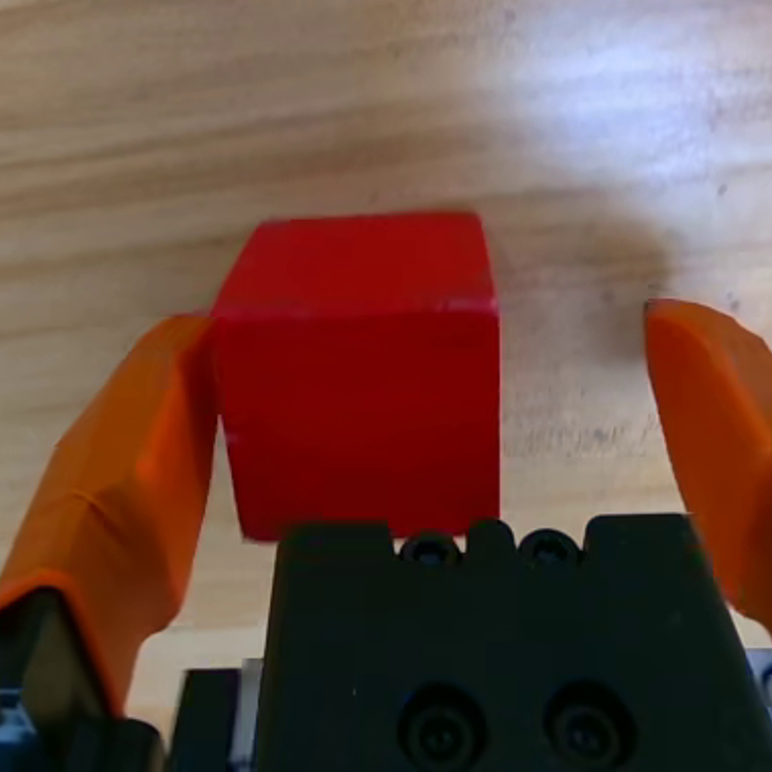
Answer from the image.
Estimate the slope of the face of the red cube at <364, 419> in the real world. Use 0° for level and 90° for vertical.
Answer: 4°
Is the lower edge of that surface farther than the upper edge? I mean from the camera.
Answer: yes
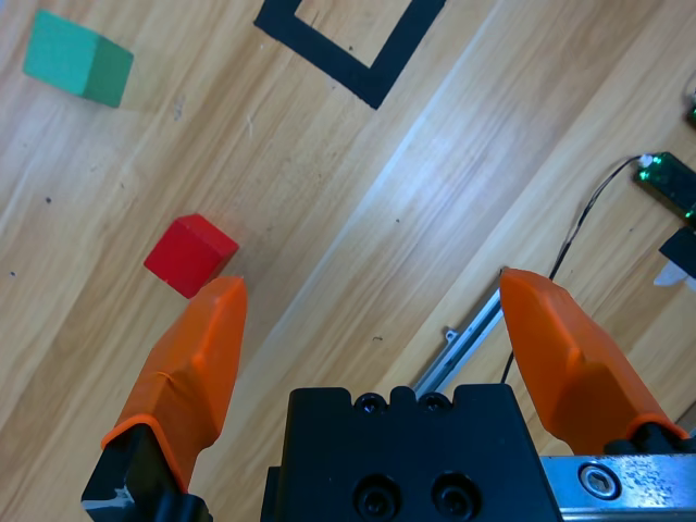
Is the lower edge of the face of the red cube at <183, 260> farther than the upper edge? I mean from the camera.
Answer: yes
